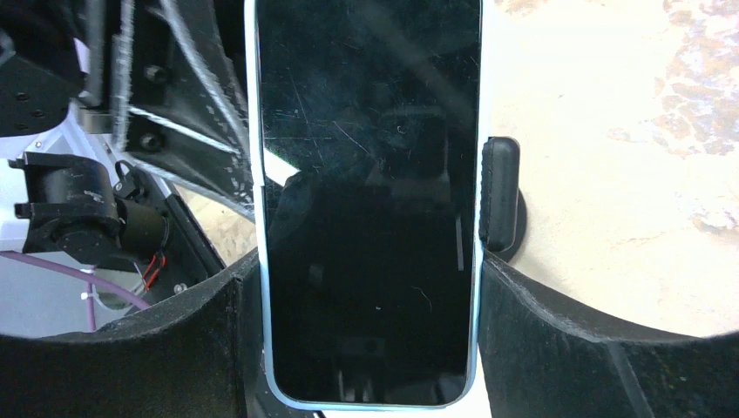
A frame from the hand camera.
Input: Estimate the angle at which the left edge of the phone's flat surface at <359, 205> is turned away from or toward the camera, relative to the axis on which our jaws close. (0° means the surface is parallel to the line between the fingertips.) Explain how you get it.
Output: Normal (right, down, forward): x=-0.06, y=0.16, z=-0.99
Line between the fingertips: x=1.00, y=0.00, z=-0.02
Result: Away from the camera by 2°
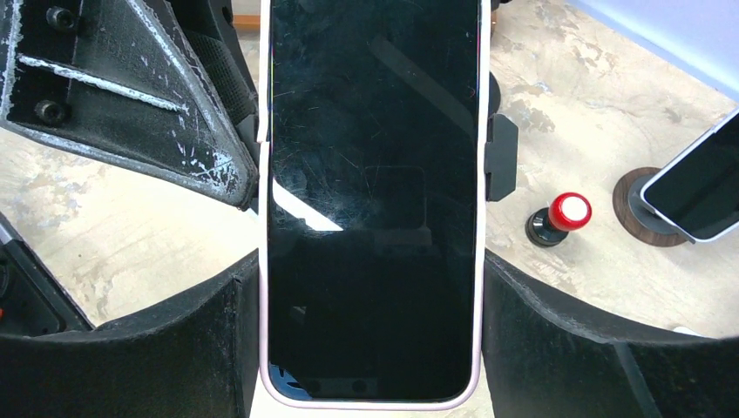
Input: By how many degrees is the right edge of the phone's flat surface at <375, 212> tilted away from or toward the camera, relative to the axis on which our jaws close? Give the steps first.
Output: Normal (right, down, forward): x=-0.04, y=-0.02, z=-1.00
Line between the fingertips: x=1.00, y=0.00, z=-0.02
Result: Toward the camera by 1°
